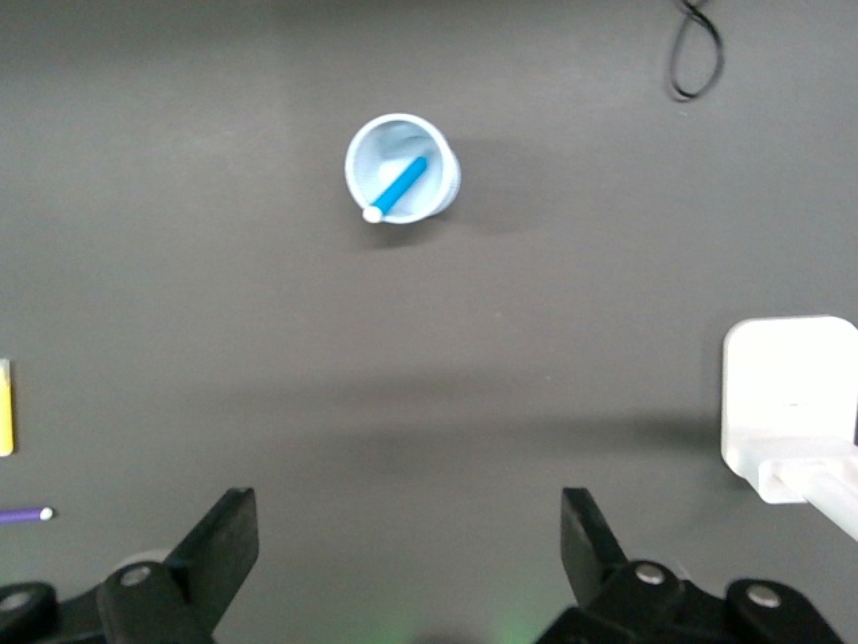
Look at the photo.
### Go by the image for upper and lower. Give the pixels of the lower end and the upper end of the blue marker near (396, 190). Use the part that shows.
(367, 221) and (425, 159)

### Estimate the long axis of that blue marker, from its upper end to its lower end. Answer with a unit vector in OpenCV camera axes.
[-0.43, 0.66, -0.61]

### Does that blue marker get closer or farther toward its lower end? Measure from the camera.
closer

